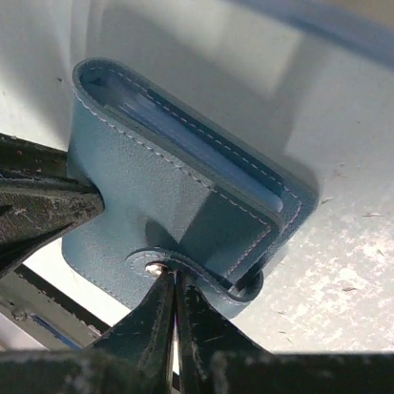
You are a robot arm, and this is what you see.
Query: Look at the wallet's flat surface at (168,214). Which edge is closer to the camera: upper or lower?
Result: the upper edge
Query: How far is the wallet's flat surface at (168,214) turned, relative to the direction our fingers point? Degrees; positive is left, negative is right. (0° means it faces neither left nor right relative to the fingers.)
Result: 30
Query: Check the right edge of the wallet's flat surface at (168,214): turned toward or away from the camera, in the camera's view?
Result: toward the camera
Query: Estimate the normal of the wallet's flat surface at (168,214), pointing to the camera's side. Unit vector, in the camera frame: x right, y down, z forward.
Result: x=-0.46, y=0.55, z=-0.70
